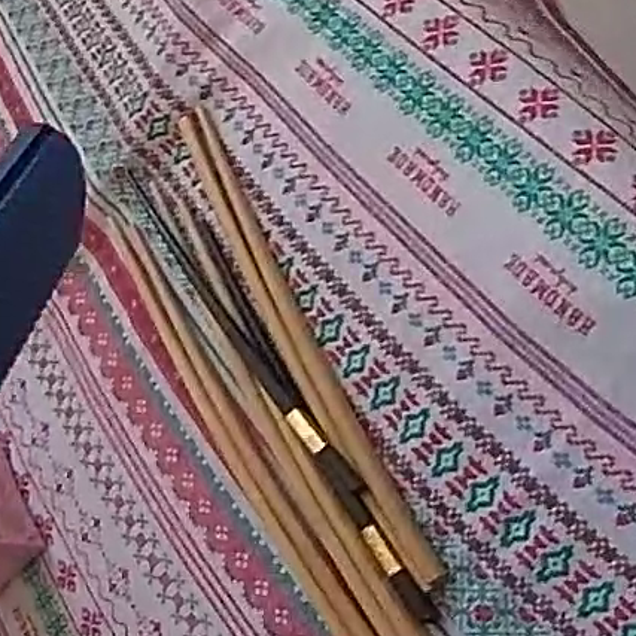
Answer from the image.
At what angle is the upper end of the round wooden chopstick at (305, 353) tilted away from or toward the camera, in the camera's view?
away by 30°
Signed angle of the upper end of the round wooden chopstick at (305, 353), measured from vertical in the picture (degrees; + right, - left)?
-27
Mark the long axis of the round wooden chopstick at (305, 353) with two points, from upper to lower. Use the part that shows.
(190, 109) and (437, 585)
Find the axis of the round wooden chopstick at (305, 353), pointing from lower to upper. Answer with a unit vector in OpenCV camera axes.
x=-0.39, y=-0.78, z=0.48
